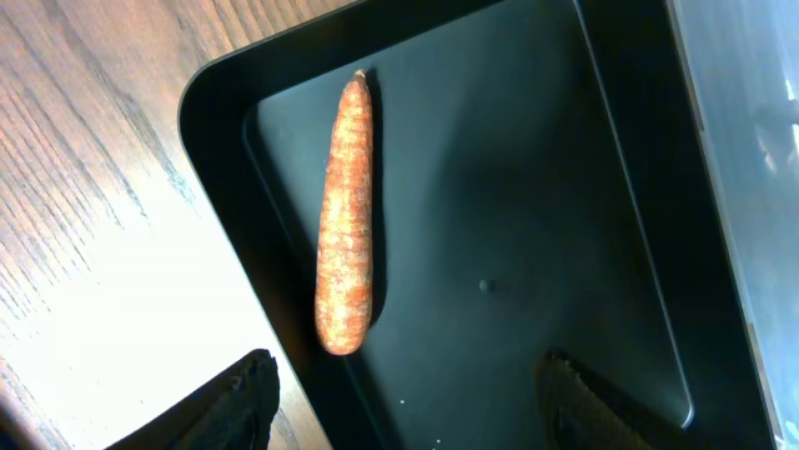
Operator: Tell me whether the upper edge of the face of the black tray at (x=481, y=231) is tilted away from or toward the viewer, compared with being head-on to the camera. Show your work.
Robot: Normal (right, down, forward): [0.02, 0.17, -0.98]
Result: Toward the viewer
